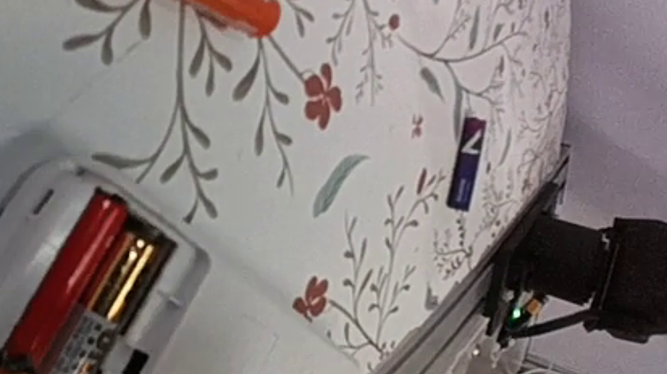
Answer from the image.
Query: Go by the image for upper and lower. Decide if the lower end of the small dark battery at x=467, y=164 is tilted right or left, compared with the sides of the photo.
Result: left
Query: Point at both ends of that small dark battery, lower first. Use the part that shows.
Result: x=457, y=209 and x=475, y=118
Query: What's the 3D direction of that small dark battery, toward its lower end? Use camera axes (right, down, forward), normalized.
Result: x=-0.22, y=0.97, z=0.02
